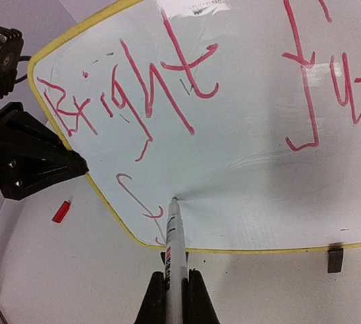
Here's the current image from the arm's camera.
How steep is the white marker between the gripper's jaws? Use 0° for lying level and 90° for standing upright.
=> 40 deg.
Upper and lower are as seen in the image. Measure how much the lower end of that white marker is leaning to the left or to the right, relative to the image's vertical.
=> 1 deg right.
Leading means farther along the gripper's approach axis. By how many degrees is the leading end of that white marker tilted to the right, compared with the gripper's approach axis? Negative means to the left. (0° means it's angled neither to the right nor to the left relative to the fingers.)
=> -1
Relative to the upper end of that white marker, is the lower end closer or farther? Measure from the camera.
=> Closer.
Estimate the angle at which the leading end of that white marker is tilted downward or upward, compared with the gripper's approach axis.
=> 14 deg down.
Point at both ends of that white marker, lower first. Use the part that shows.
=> x=177, y=323 and x=175, y=198
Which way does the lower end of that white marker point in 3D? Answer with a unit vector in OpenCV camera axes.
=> [0.03, 0.21, -0.98]
